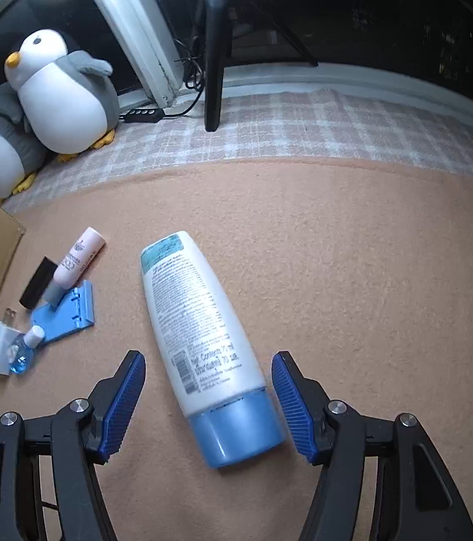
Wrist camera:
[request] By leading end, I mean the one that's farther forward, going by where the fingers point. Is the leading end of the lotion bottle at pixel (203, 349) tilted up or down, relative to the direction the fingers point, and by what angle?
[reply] 46 deg up
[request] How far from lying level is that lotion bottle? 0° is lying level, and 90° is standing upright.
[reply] 0 deg
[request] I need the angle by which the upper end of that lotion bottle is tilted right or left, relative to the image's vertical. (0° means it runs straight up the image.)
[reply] 20 deg left
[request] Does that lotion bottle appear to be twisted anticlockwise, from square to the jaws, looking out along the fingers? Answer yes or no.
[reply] yes
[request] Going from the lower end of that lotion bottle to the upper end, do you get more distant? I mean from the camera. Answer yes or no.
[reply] yes
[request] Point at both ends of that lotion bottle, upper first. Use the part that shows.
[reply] (163, 237) and (245, 459)
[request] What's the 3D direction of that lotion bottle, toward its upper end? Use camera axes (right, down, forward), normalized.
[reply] [-0.39, -0.79, 0.47]
